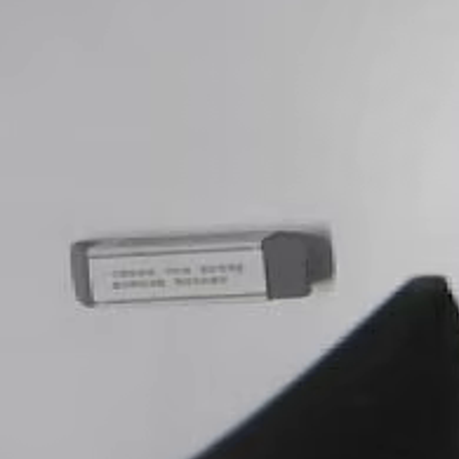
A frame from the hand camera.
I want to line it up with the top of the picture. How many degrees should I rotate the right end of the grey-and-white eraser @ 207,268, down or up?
turn it down by 3 deg
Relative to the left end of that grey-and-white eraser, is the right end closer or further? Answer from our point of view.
closer
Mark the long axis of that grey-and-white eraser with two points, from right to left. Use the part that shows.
330,261 and 73,275
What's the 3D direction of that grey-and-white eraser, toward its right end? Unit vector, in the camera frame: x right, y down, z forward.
x=0.90, y=-0.03, z=-0.44
